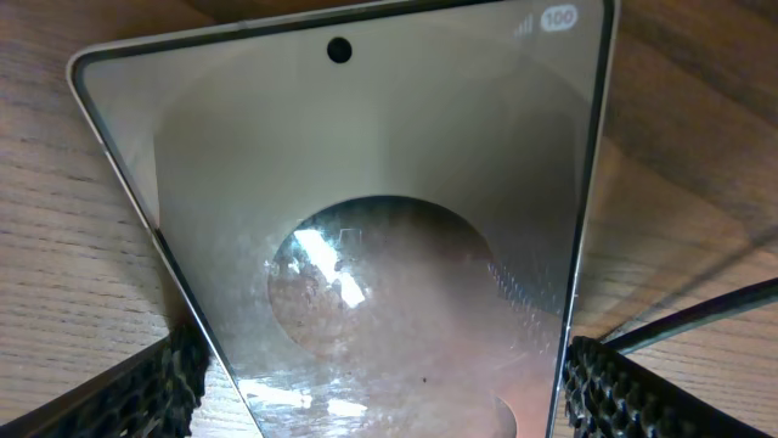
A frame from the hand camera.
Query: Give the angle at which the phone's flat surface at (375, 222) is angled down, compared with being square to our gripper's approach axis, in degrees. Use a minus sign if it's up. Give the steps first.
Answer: Normal (right, down, forward): (0.06, 0.52, -0.85)
Fingers: (0.01, -0.44, 0.90)
Result: 5
